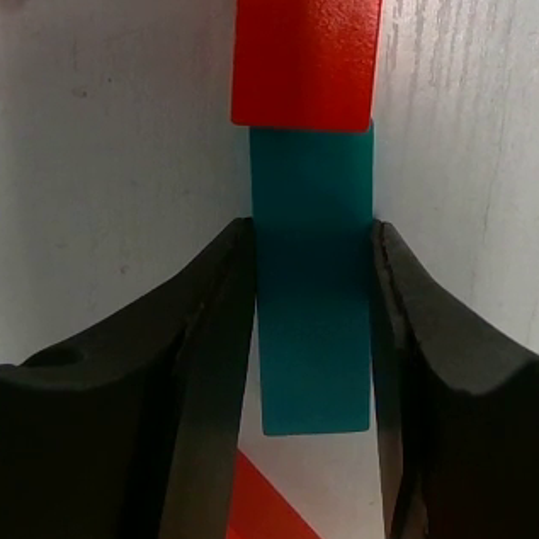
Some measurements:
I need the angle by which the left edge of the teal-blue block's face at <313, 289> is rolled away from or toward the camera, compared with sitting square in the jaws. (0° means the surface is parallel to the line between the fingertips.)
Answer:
Toward the camera by 3°.
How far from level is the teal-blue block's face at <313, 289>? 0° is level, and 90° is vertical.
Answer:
3°.
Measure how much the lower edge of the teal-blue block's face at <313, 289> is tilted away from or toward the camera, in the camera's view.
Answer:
Away from the camera by 26°.
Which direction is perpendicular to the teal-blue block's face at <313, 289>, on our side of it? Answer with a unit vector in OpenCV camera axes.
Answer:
(-0.05, 0.41, -0.91)
